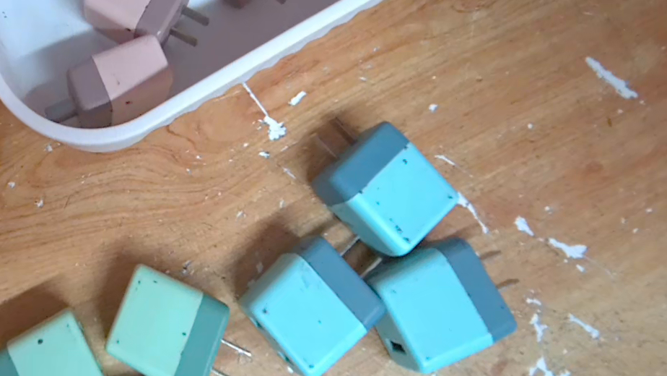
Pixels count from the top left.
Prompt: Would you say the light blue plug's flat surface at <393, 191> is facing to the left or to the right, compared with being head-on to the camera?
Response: Right.

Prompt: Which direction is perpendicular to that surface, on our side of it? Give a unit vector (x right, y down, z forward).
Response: x=0.41, y=-0.12, z=-0.90

